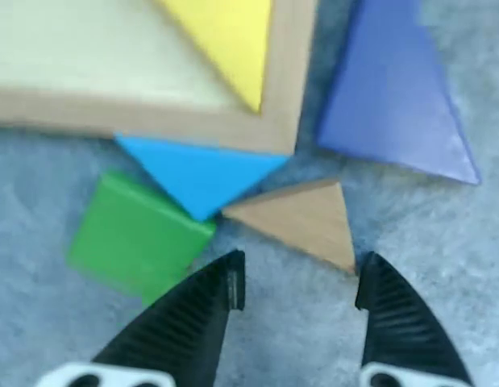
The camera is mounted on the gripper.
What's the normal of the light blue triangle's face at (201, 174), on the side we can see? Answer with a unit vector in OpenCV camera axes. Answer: (-0.04, 0.41, -0.91)
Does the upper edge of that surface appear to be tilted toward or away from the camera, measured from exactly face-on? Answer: toward
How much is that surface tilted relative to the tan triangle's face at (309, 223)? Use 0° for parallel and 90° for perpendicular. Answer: 3°
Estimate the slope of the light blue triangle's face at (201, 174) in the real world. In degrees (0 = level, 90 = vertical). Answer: 2°
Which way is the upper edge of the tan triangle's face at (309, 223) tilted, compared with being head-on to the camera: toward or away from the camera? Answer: toward
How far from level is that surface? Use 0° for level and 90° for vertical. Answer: 2°
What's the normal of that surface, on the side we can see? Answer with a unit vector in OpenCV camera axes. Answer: (-0.04, 0.46, -0.89)
